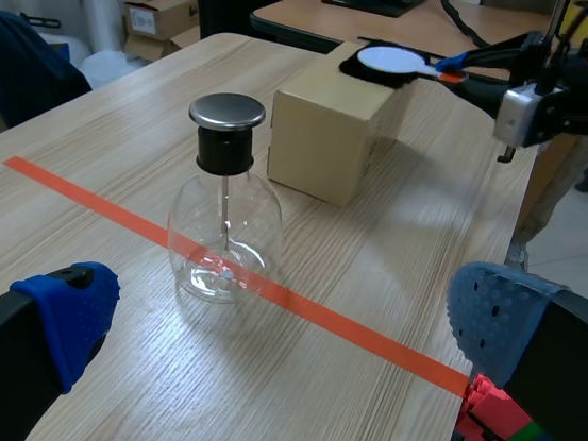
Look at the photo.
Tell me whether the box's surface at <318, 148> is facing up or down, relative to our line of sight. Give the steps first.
Normal (right, down, forward): x=-0.43, y=0.53, z=-0.73
Result: down
